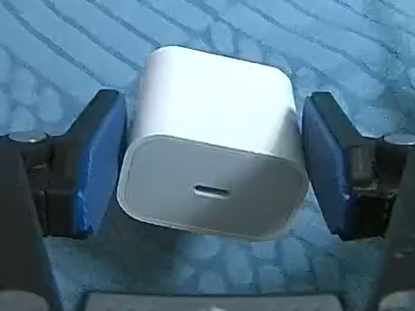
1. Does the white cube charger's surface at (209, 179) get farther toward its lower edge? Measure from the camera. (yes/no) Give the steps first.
Normal (right, down, forward): x=-0.07, y=0.63, z=-0.77
Result: yes
